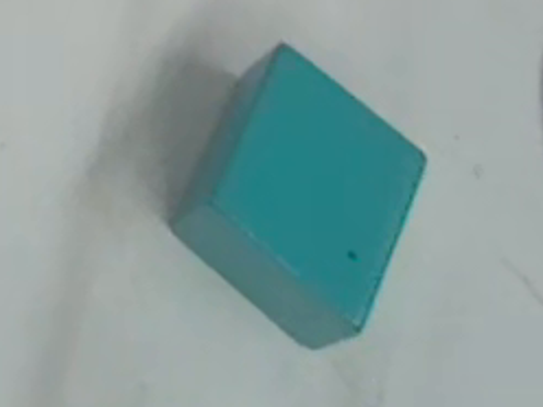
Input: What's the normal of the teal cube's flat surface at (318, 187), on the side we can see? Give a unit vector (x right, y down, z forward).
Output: [0.28, -0.15, -0.95]
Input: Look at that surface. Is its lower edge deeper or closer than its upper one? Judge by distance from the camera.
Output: Closer.
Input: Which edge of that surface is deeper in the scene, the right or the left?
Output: Right.
